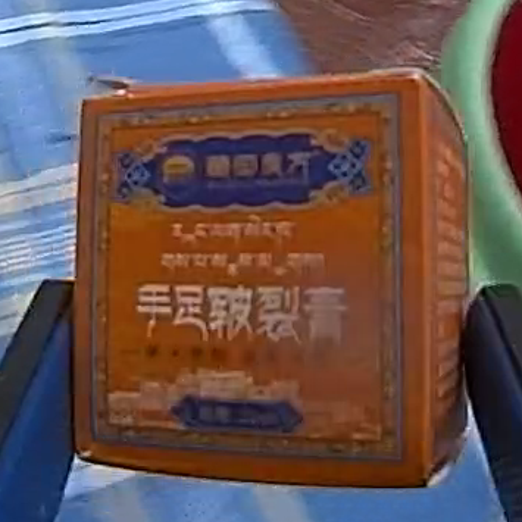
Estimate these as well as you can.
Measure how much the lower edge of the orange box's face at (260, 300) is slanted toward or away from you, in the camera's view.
away by 3°

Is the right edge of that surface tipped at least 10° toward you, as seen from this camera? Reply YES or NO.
YES

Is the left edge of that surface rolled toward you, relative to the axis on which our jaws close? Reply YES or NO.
NO

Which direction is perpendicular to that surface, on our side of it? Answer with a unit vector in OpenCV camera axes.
(-0.32, 0.00, -0.95)

